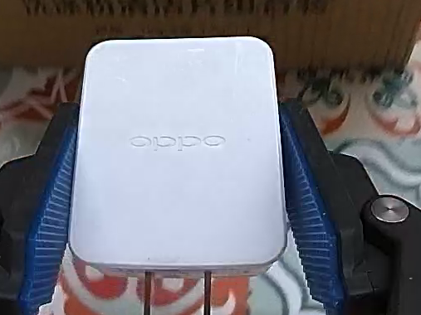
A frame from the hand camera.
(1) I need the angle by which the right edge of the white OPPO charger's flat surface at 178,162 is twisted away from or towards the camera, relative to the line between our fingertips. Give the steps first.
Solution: Normal (right, down, forward): (-0.04, -0.25, -0.97)
Line between the fingertips: (1.00, -0.01, 0.07)
Result: towards by 6 degrees
